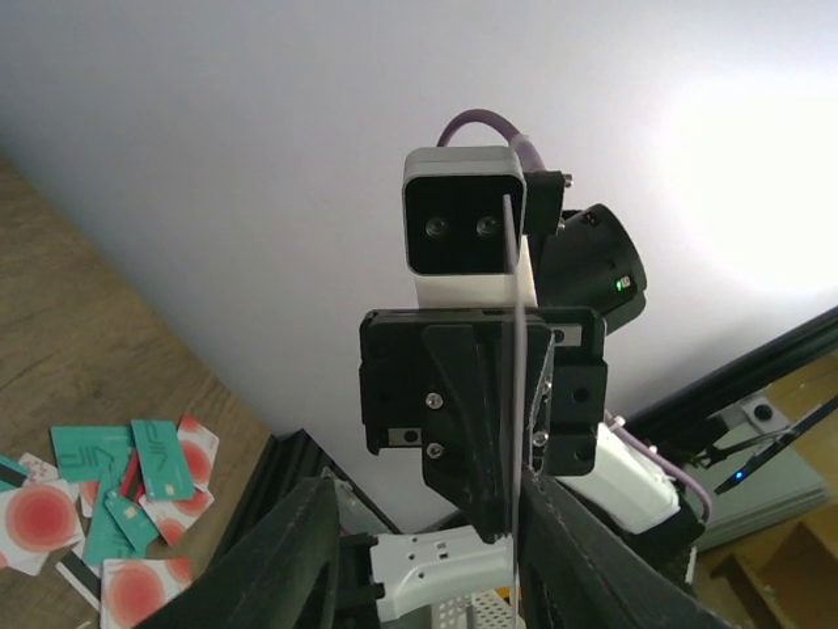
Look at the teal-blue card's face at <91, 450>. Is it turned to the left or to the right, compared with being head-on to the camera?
right
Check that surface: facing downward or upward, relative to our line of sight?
up
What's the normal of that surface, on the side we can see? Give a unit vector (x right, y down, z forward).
(0.82, -0.53, -0.23)
